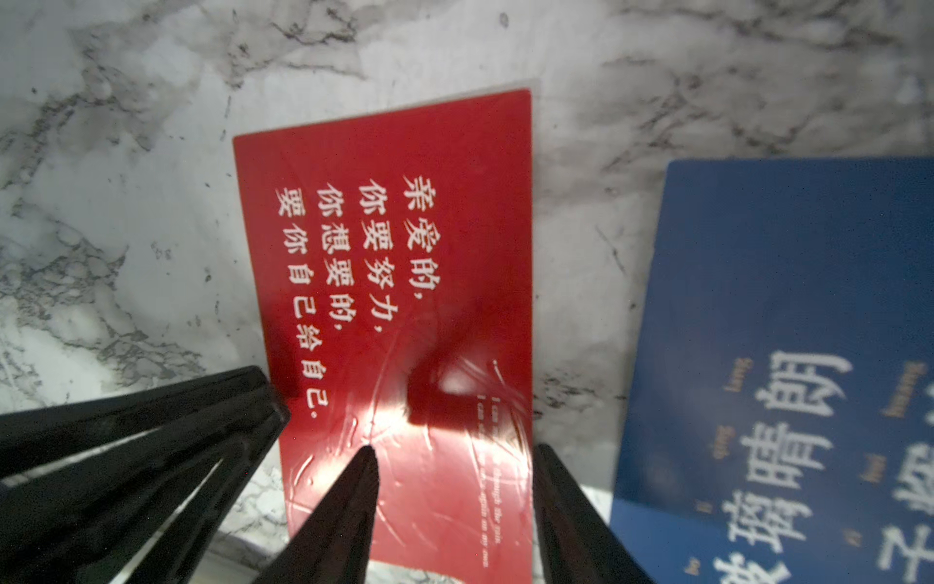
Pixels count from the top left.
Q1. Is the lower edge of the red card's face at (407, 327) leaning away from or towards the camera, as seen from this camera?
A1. Away.

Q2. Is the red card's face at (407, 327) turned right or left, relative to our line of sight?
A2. Left.

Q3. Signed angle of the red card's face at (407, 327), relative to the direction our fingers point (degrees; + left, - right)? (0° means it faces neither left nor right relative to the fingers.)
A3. 17

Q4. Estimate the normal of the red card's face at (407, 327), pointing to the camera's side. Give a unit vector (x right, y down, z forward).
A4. (-0.25, 0.23, -0.94)

